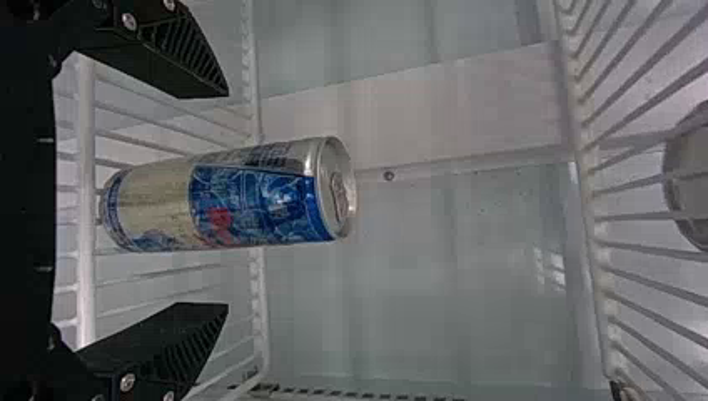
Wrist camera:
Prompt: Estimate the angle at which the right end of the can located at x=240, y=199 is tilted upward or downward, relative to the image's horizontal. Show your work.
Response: Ends: right x=354, y=185; left x=100, y=217
Result: 7 deg upward

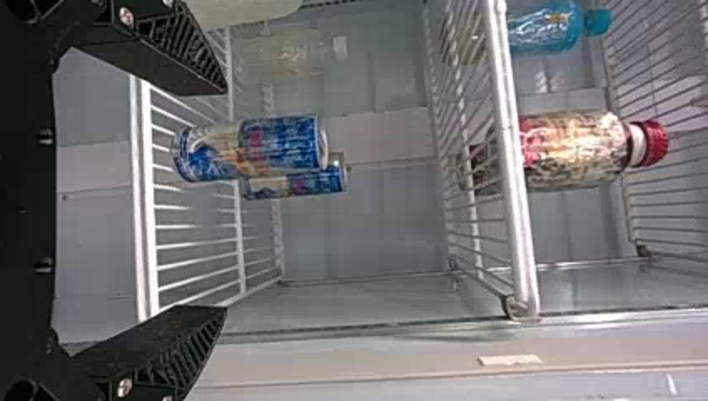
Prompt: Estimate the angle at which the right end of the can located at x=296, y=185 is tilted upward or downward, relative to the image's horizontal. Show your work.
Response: Ends: right x=348, y=178; left x=242, y=192
Result: 8 deg upward

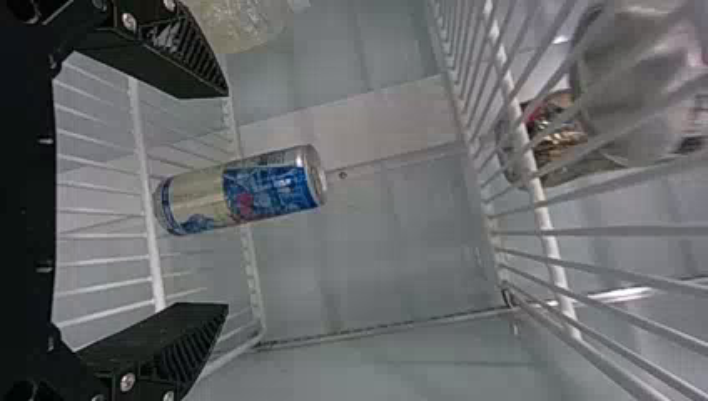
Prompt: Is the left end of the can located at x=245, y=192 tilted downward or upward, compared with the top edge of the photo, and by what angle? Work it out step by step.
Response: Ends: left x=155, y=213; right x=324, y=173
Result: 14 deg downward

